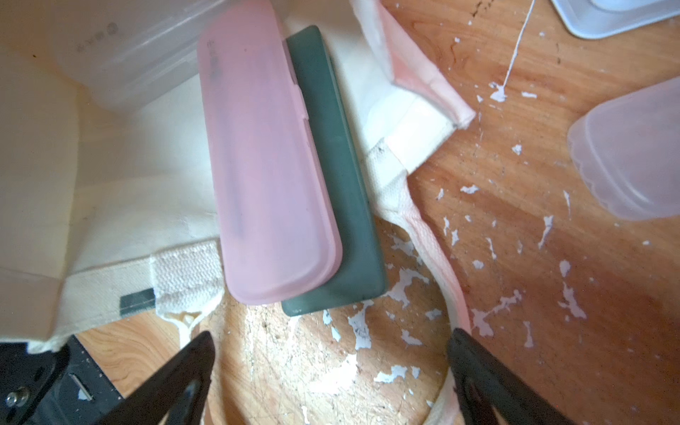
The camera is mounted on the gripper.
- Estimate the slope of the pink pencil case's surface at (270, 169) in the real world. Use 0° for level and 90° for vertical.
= 2 degrees
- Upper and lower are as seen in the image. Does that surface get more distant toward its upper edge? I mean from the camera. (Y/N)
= Y
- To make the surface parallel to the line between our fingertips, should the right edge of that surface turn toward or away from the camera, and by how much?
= turn it away from the camera by 12 degrees
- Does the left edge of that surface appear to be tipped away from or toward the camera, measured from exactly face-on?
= away from the camera
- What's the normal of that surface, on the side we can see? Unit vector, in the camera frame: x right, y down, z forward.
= [-0.18, -0.19, -0.96]
